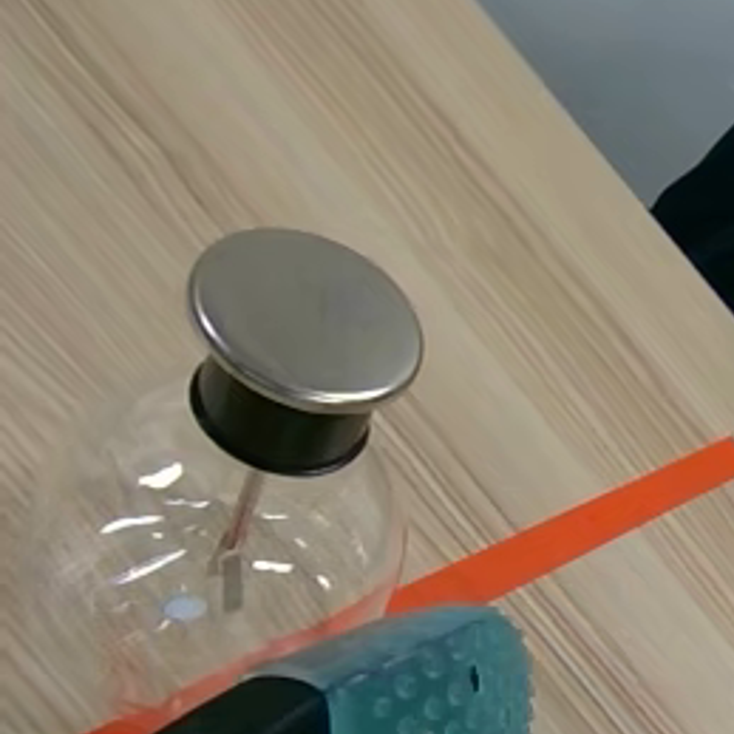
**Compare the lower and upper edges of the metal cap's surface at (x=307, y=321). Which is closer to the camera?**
Lower.

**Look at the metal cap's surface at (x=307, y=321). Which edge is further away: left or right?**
Right.

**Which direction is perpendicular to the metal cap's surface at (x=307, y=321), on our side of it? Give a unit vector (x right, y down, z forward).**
[0.27, -0.61, -0.75]

